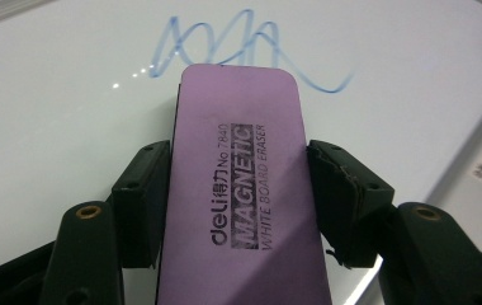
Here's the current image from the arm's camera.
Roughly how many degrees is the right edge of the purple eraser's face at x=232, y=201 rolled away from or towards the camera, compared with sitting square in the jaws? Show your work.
Normal (right, down, forward): x=0.13, y=-0.47, z=-0.87
Line between the fingertips: x=0.99, y=0.00, z=0.10
Result: away from the camera by 3°

